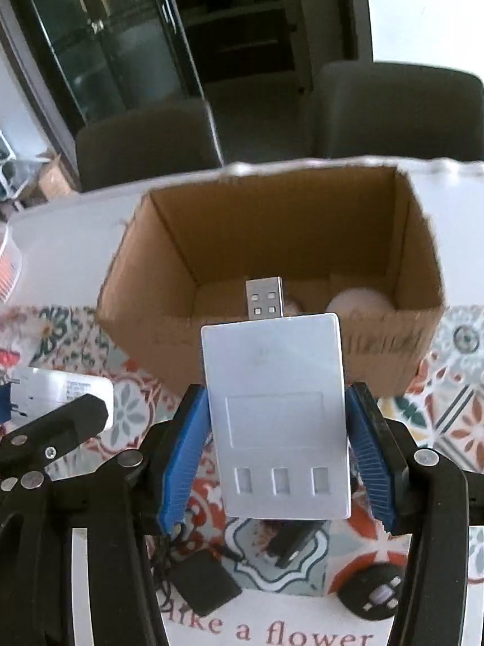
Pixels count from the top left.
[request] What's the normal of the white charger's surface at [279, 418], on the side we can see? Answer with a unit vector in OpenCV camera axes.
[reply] [-0.27, 0.01, -0.96]
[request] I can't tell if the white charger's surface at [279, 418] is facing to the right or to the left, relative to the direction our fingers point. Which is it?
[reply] left
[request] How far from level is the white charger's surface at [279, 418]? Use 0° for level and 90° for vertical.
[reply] 32°
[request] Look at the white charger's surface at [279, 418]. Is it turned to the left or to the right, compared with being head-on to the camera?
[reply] left
